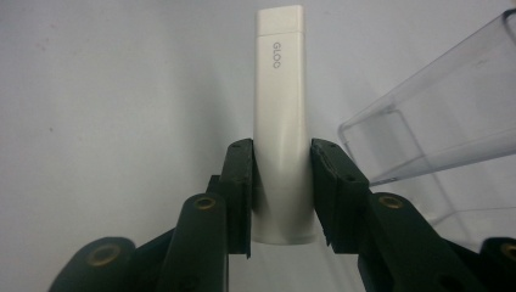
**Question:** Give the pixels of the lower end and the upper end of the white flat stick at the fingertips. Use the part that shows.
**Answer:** <285, 244> and <277, 6>

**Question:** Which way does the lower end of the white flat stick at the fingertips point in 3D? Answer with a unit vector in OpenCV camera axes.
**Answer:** x=0.03, y=1.00, z=-0.07

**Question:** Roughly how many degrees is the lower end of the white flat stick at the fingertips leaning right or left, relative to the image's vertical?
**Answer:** Right by 2°

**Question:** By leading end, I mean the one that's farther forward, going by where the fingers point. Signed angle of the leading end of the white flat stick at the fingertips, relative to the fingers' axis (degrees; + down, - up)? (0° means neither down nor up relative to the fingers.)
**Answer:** -68

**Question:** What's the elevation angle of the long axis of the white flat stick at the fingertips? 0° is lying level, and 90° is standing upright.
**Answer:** 12°

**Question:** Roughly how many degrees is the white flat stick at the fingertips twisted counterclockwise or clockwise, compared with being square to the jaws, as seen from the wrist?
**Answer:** Counterclockwise by 2°

